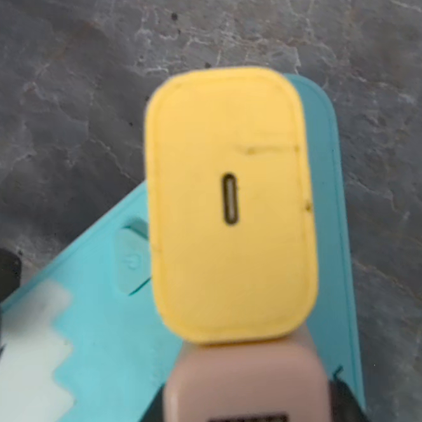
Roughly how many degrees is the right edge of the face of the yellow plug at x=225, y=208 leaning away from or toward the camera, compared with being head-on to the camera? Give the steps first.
Normal (right, down, forward): (-0.06, -0.05, -1.00)
Result: Toward the camera by 1°.
